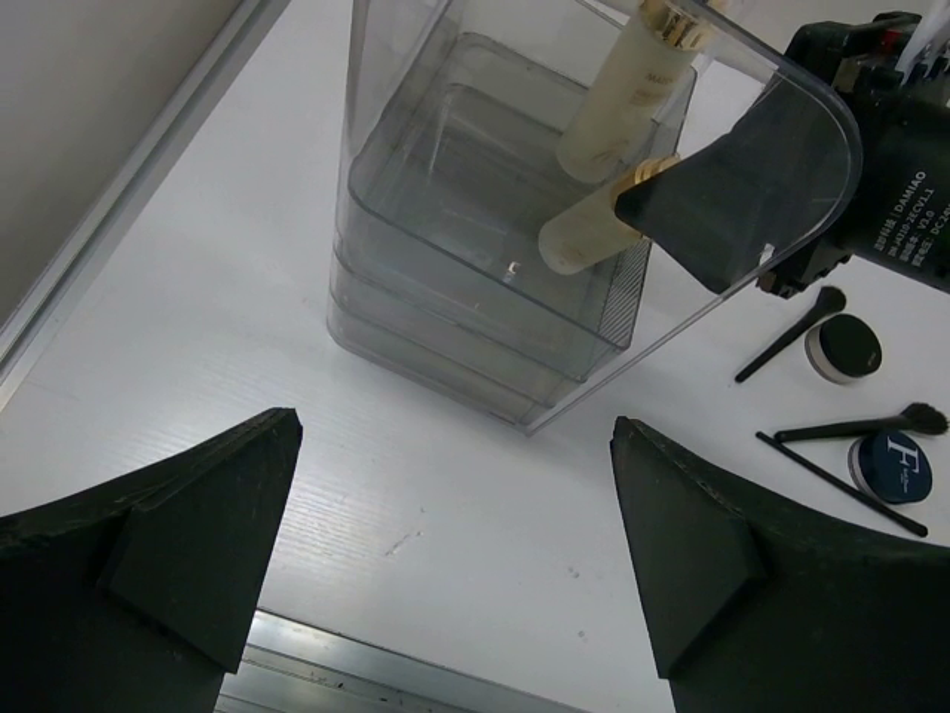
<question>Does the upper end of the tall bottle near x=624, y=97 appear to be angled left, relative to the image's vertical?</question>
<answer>No.</answer>
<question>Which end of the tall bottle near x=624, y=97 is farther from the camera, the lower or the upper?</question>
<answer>Lower.</answer>
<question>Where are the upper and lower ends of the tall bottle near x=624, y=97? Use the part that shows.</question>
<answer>x=683, y=5 and x=573, y=177</answer>
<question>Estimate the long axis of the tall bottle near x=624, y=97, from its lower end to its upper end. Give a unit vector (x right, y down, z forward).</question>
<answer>(0.25, -0.35, -0.90)</answer>
